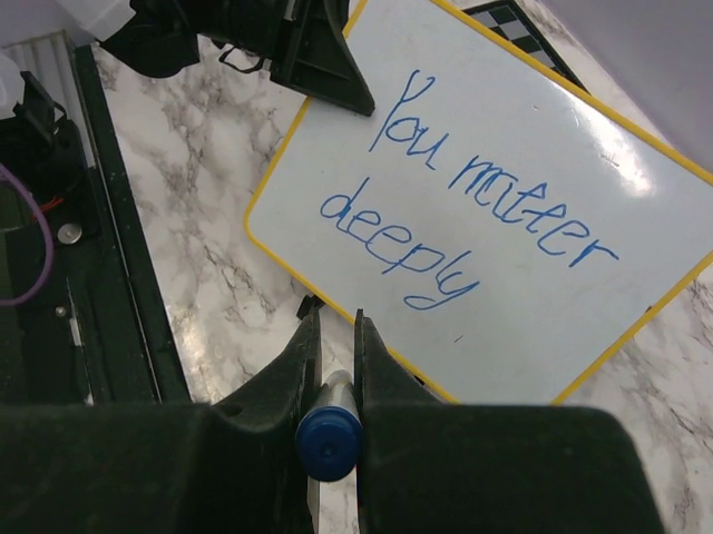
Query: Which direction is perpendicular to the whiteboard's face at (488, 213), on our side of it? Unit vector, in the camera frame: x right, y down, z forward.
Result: x=-0.33, y=0.20, z=-0.92
